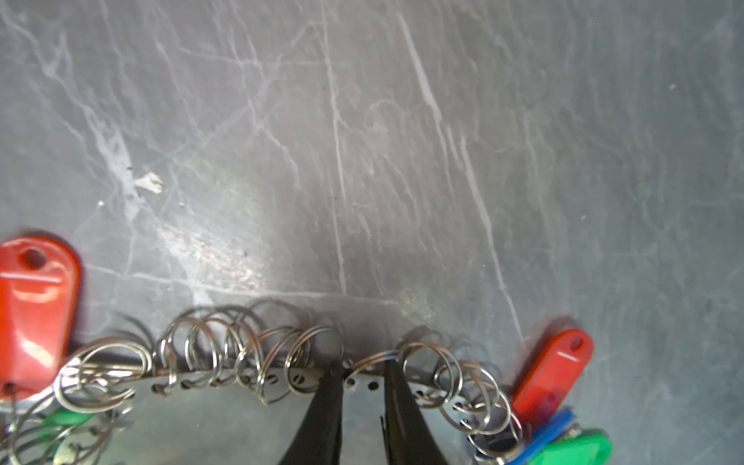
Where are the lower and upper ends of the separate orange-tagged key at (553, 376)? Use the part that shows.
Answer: (522, 421) and (583, 331)
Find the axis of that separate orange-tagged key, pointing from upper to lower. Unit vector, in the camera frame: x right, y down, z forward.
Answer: [-0.50, 0.86, 0.13]
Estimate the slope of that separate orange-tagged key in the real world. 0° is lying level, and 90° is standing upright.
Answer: 1°
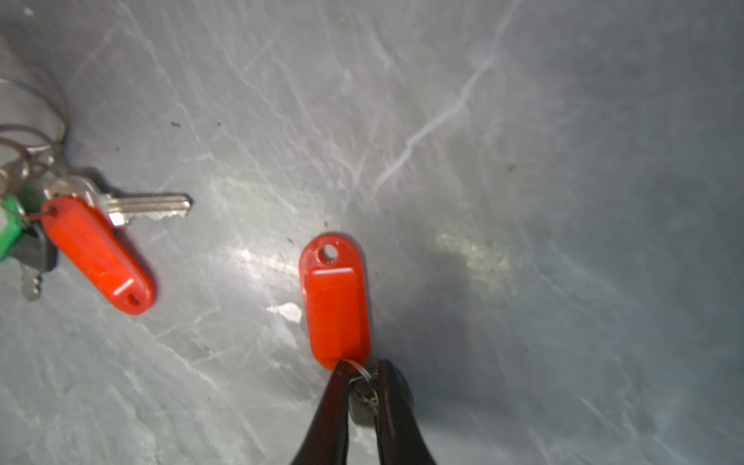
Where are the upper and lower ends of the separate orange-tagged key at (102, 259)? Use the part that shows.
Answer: (51, 199) and (145, 310)
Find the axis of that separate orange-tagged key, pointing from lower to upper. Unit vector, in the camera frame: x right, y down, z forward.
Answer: [-0.51, -0.82, -0.25]
